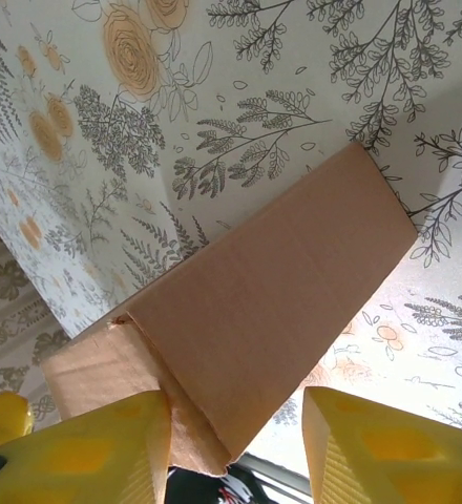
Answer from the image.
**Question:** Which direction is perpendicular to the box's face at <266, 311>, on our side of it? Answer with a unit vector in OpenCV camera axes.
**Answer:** (0.49, -0.19, -0.85)

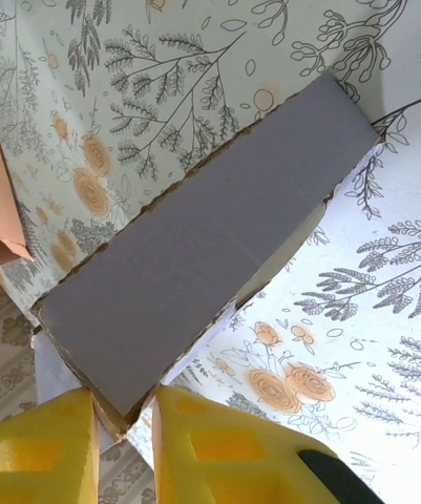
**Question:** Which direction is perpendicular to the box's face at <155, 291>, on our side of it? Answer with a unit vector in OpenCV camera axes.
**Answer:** (0.40, -0.31, -0.86)

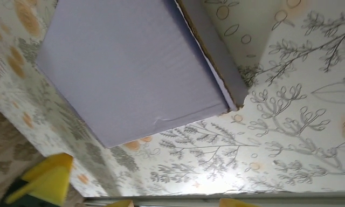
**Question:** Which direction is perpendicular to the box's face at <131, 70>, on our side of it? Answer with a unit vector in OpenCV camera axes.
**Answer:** (-0.51, 0.51, -0.70)

